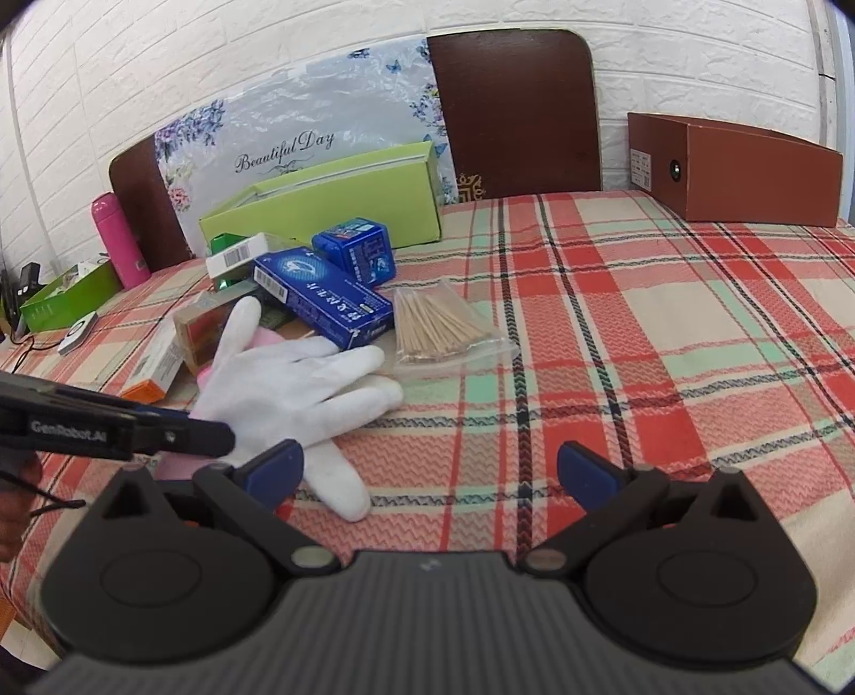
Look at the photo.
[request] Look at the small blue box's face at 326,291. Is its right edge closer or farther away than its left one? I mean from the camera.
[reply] Farther away.
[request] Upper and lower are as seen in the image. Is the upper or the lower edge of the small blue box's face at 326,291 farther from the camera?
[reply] The upper edge.
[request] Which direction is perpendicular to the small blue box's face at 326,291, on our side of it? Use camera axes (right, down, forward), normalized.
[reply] [0.32, -0.76, -0.57]
